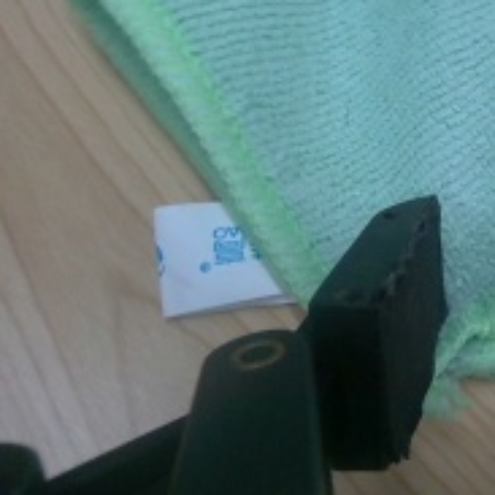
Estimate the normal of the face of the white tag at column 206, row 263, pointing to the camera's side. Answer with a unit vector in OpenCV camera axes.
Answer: [-0.41, -0.29, -0.87]
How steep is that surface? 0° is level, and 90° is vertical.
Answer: 2°
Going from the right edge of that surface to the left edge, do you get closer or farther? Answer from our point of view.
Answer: farther
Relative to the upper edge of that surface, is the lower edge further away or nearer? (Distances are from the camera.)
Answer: nearer
